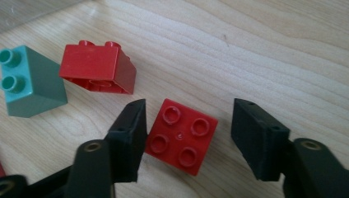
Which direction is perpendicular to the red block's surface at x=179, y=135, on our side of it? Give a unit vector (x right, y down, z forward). (-0.08, -0.28, -0.96)
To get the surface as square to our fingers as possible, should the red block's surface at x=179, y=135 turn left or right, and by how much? Turn it right by 6°
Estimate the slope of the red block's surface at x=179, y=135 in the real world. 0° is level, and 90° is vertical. 5°
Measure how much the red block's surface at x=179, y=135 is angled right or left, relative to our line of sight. Left by 3°
